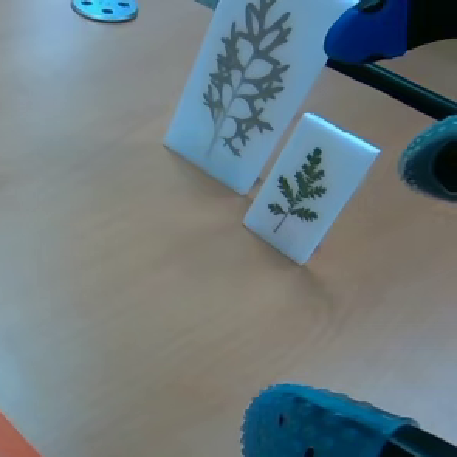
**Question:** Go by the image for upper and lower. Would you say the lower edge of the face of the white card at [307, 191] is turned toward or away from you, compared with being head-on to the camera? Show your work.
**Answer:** Normal (right, down, forward): (-0.53, 0.34, -0.78)
Result: away

